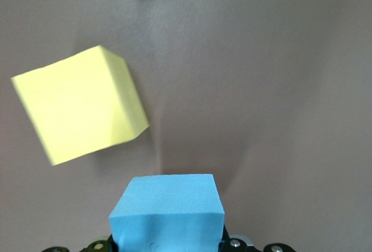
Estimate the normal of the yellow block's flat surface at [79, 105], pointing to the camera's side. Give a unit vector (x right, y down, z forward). x=-0.01, y=0.14, z=-0.99
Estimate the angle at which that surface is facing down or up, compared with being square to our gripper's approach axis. 5° down
